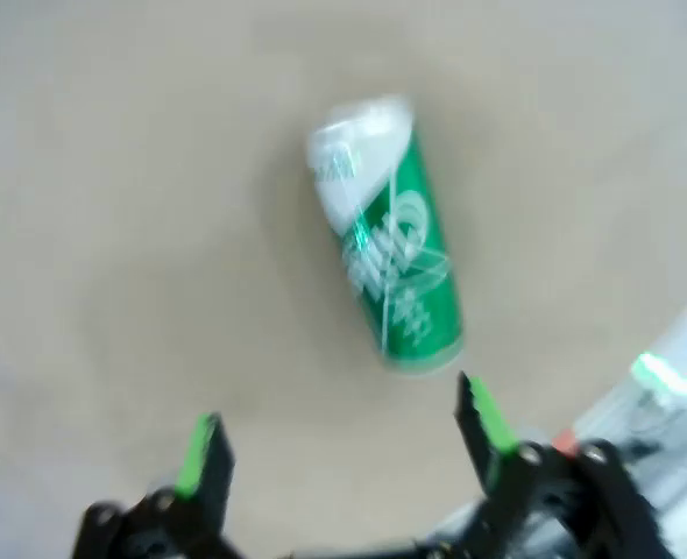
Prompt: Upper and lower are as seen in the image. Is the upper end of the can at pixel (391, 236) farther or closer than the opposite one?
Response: Closer.

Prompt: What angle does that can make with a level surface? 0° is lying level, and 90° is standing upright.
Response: 1 degree.

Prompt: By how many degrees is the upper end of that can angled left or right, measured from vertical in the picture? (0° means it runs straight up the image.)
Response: Left by 18 degrees.

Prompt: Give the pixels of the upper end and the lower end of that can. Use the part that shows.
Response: (346, 104) and (431, 369)

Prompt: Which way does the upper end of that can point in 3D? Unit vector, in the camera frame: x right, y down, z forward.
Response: (-0.33, -0.88, -0.35)

